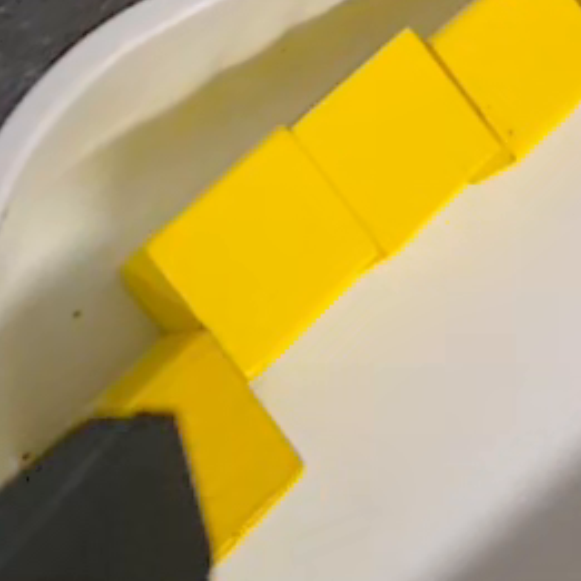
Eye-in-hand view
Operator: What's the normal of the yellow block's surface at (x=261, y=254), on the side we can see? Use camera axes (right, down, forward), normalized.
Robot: [0.21, -0.11, -0.97]
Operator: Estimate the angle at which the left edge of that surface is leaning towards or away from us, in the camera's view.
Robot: towards us by 11°
